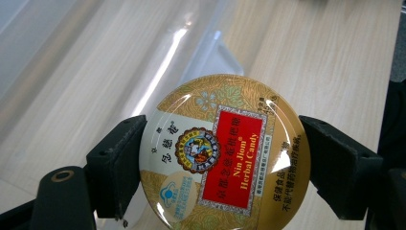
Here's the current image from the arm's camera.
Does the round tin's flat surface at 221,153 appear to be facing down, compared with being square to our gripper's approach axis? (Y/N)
N

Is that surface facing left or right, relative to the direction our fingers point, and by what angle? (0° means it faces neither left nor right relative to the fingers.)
left by 1°

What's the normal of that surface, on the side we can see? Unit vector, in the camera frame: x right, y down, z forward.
[-0.02, -0.09, -1.00]

